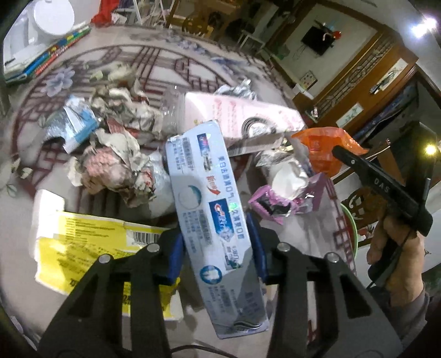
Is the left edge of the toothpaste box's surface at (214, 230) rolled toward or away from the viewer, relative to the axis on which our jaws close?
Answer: away
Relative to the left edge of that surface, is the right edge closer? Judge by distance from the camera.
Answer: yes
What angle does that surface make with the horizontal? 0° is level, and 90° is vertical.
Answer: 39 degrees
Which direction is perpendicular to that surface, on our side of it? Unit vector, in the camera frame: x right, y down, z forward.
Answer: [-0.15, -0.16, -0.98]
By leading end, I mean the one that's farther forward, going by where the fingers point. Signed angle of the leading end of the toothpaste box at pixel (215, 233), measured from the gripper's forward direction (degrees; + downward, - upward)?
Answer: -61
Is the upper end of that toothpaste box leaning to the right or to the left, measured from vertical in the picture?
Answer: left
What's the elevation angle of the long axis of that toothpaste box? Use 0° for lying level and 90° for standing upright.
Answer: 11 degrees
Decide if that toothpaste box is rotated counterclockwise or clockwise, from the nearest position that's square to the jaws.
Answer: CCW
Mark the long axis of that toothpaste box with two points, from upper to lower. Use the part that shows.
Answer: (192, 124) and (242, 337)
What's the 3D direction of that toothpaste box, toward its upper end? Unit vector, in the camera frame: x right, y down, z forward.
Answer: [-0.22, -0.96, 0.19]
